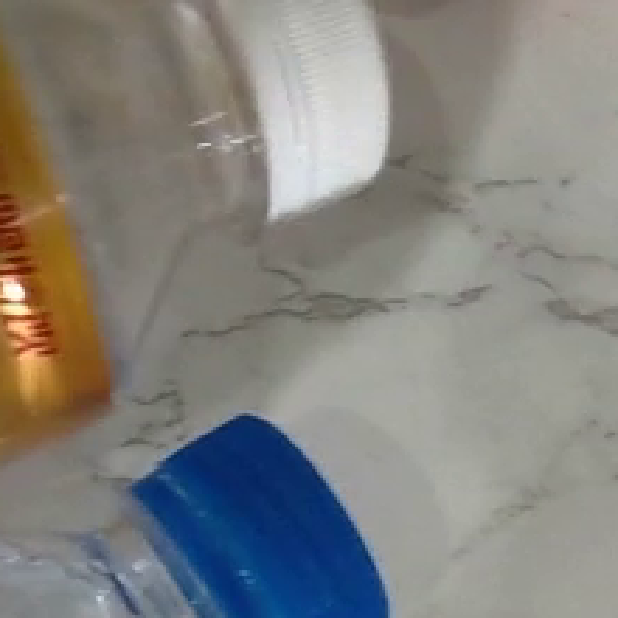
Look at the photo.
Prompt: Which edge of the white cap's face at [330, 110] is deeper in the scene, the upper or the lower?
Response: lower

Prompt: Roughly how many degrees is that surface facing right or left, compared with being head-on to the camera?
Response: right by 24 deg

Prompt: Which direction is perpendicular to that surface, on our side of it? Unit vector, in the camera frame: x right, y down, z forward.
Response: (0.37, 0.39, -0.84)

